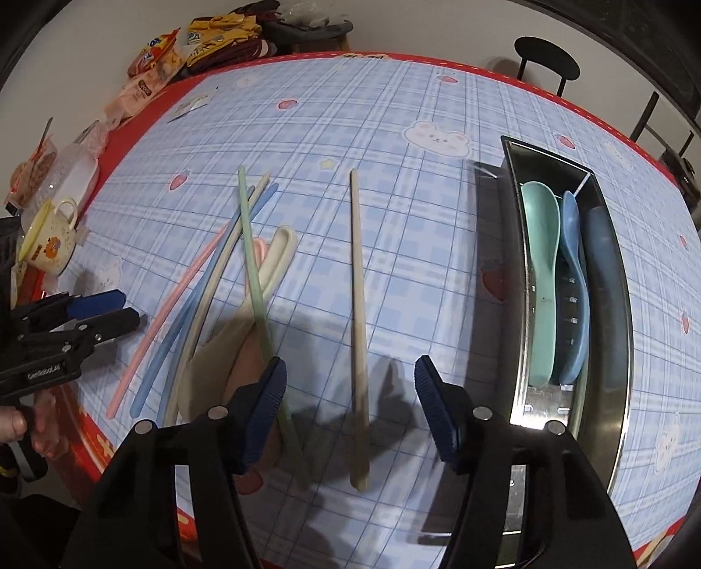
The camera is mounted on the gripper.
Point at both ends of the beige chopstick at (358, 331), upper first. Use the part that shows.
(353, 169) and (361, 491)

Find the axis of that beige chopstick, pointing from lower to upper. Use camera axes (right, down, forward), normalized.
(-0.01, -0.91, 0.41)

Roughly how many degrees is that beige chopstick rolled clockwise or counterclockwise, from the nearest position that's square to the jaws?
1 deg counterclockwise

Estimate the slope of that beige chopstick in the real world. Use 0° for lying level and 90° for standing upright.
1 deg

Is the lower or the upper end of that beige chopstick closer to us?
lower

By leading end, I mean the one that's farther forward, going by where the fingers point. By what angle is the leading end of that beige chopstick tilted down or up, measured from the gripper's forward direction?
53 deg up

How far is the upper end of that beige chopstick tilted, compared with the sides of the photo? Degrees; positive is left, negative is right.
1

